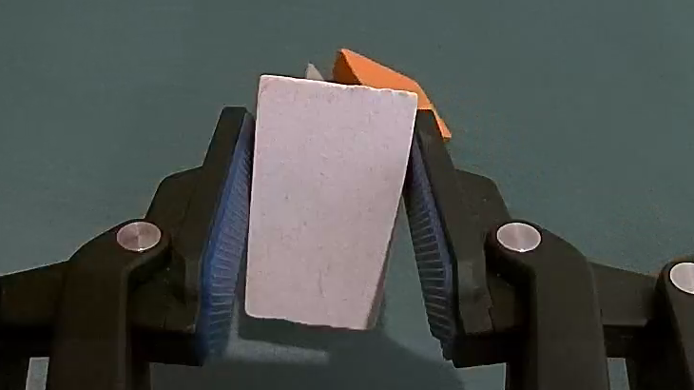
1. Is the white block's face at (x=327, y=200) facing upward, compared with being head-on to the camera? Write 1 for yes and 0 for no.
0
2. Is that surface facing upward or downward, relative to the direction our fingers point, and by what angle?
8° up.
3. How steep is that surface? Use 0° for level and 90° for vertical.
56°.
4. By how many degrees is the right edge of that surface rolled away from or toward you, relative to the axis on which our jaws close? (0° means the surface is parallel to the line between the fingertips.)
4° toward.
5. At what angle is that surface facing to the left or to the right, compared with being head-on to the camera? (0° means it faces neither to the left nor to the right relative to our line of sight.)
3° left.
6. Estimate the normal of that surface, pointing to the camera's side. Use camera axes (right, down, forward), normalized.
(-0.02, 0.49, -0.87)
